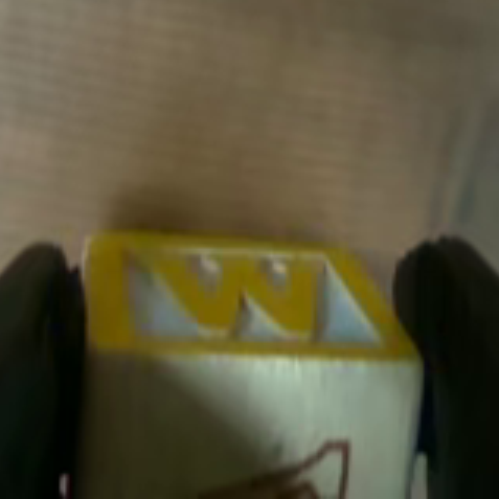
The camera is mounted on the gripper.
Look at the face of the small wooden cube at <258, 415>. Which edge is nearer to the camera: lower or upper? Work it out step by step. Normal (right, down, forward): x=0.08, y=0.35, z=-0.94
Result: upper
